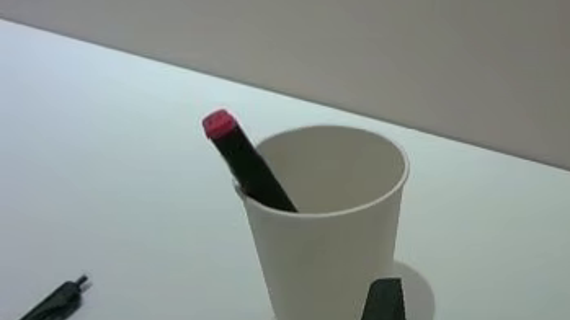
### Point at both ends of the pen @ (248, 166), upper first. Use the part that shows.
(208, 114) and (287, 216)

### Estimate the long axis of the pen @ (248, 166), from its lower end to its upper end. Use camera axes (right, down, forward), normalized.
[-0.47, -0.69, -0.55]

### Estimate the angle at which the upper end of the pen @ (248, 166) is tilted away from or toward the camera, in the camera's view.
32 degrees toward.

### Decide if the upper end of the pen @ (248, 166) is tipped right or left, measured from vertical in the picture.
Left.

